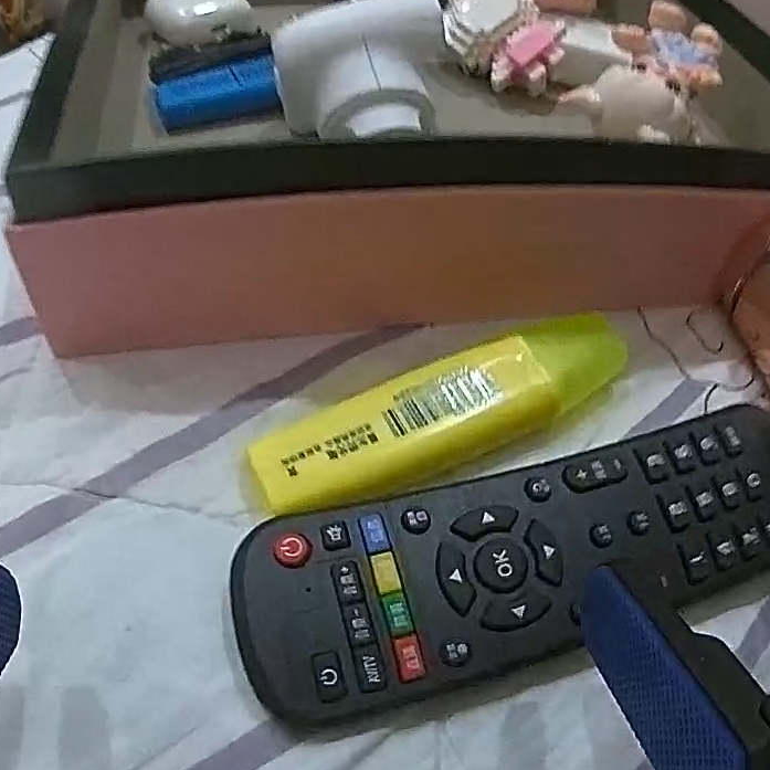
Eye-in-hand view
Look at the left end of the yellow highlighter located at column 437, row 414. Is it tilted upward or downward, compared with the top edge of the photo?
down
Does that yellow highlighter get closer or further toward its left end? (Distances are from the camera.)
closer
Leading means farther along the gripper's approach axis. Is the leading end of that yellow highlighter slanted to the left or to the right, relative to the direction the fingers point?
right
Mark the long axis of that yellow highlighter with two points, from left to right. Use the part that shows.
column 248, row 488 and column 623, row 336
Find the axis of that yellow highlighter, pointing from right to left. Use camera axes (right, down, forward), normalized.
x=-0.89, y=0.33, z=-0.32
